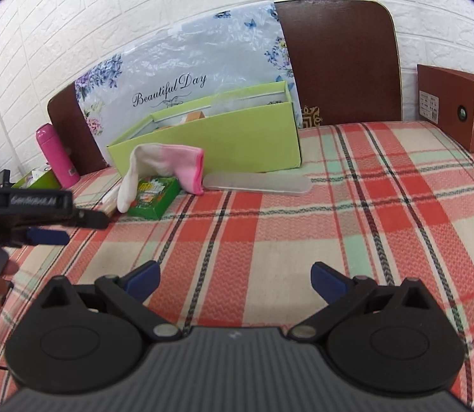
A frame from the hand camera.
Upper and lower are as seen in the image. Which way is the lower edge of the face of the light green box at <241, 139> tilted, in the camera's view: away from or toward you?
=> Away from me.
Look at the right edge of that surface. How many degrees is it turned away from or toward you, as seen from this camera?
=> 8° toward me.
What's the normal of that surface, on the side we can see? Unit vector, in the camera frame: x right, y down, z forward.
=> [-0.15, 0.63, -0.76]
